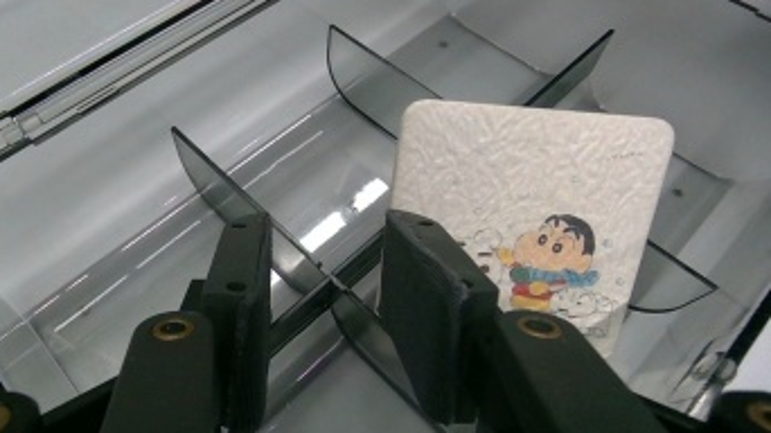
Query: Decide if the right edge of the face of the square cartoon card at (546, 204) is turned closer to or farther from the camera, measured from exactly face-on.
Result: farther
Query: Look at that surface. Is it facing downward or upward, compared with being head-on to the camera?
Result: down
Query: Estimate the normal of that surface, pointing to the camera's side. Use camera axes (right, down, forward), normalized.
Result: x=0.16, y=0.18, z=-0.97
